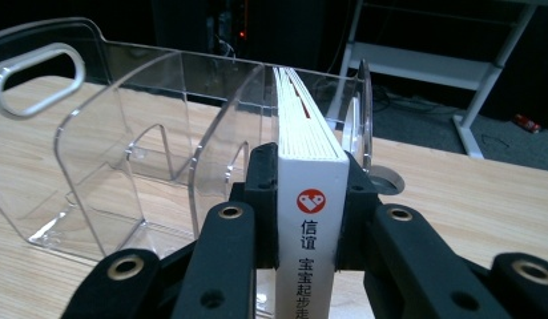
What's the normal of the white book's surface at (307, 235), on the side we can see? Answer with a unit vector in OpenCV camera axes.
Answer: [0.02, 0.41, -0.91]
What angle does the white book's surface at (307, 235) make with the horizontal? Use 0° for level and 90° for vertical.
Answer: 75°
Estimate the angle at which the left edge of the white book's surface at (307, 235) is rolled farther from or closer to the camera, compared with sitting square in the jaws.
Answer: closer by 1°
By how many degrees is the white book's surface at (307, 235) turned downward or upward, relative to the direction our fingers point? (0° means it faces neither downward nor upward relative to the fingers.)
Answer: down by 6°
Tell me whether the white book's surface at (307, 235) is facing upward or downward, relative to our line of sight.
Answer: down
